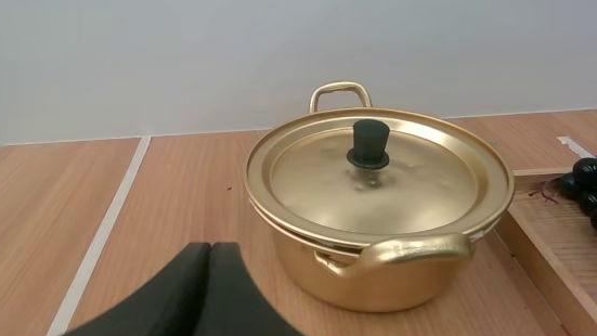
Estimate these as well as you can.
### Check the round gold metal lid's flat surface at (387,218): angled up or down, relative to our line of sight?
Up.

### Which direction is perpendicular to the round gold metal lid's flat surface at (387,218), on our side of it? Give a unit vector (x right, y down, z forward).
[-0.06, -0.87, -0.50]

